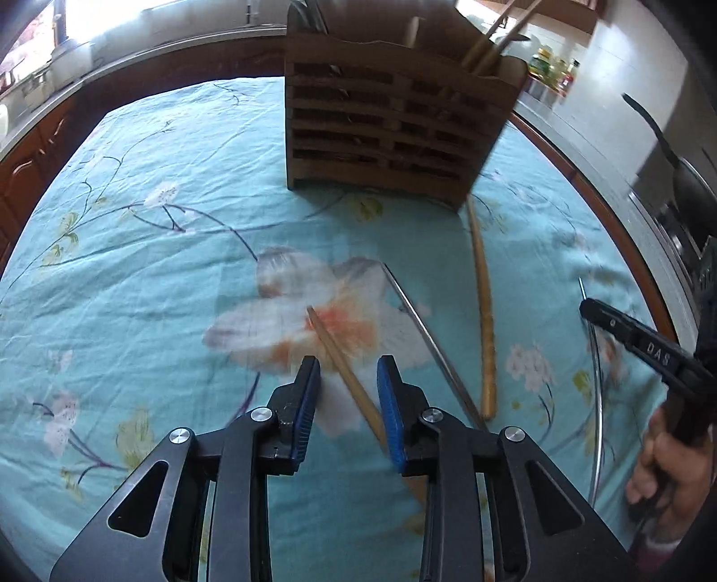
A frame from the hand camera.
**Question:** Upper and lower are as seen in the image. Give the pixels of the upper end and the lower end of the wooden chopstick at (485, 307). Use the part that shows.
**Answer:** (468, 195) and (487, 420)

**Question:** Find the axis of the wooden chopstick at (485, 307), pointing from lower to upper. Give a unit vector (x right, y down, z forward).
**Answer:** [0.17, -0.81, 0.56]

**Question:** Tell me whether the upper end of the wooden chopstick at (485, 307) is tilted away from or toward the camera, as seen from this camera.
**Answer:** away from the camera

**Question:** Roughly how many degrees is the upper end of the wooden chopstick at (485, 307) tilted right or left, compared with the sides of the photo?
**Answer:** 5 deg left

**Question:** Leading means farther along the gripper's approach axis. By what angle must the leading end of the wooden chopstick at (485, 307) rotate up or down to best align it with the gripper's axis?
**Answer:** turn it 42 deg down

